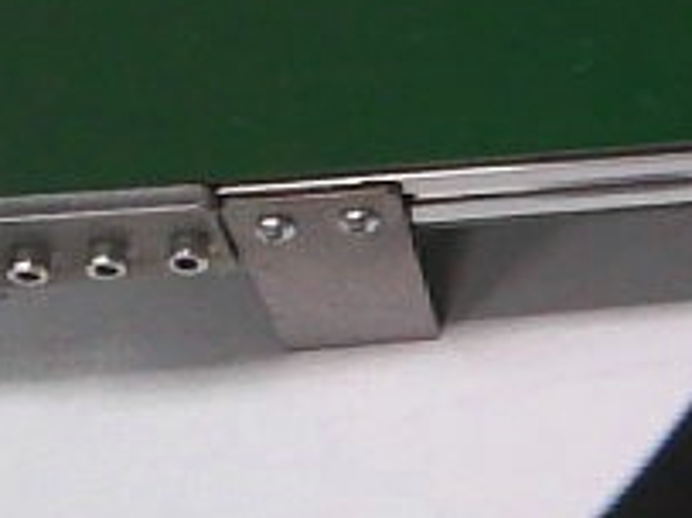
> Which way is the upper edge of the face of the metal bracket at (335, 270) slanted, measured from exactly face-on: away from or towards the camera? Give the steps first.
Normal (right, down, forward): (0.00, 0.89, -0.46)
Result: towards the camera
